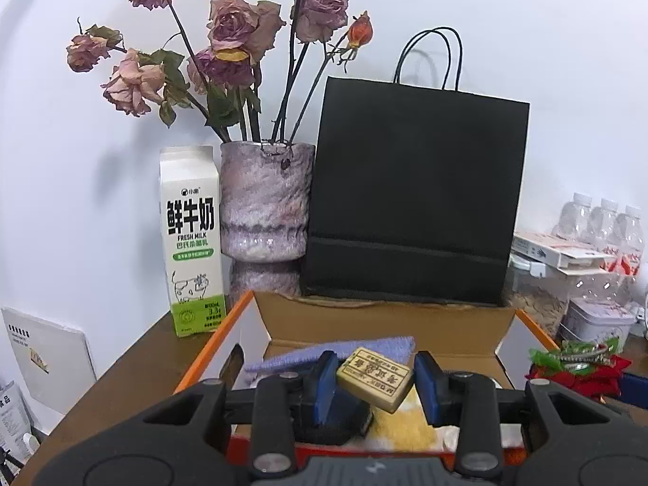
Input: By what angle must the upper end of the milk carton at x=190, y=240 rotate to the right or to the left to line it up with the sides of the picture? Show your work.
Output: Ends: upper x=187, y=146; lower x=202, y=334
Result: turn it 4 degrees right
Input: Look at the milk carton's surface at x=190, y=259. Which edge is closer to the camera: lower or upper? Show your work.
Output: Normal (right, down, forward): x=0.47, y=0.23, z=-0.85
Result: upper
